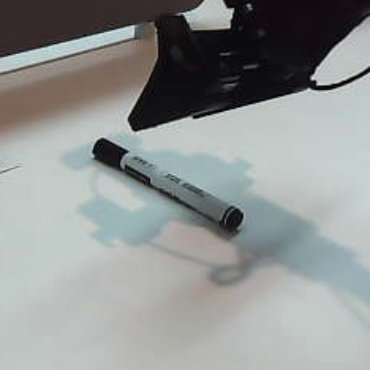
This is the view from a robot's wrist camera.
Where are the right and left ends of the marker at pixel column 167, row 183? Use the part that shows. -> column 241, row 222 and column 94, row 145
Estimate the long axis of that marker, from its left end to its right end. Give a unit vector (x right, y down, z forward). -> [0.76, 0.40, -0.51]
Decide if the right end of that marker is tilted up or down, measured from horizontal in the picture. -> Down
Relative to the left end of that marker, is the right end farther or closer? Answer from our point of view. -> Closer
